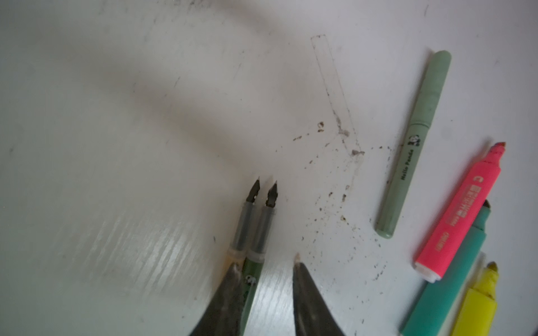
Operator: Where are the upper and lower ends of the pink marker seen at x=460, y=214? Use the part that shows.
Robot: x=501, y=141 and x=424, y=278
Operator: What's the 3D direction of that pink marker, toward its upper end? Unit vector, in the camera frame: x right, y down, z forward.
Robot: (0.63, -0.76, 0.15)
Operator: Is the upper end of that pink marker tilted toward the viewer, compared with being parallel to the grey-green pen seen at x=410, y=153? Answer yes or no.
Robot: No.
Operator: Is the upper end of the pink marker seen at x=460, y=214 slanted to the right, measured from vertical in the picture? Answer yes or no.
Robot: Yes.
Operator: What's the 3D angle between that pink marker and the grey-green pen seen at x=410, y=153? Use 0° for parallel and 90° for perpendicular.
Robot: 18 deg.
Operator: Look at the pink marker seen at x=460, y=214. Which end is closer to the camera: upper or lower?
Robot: The lower end.
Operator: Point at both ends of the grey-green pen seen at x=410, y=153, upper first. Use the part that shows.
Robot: x=444, y=50 and x=382, y=237
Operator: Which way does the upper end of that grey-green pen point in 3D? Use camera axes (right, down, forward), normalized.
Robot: (0.37, -0.93, 0.06)
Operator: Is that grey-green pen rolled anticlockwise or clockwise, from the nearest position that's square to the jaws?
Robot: Clockwise.
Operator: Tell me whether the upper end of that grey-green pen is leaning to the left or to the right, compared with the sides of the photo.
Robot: To the right.
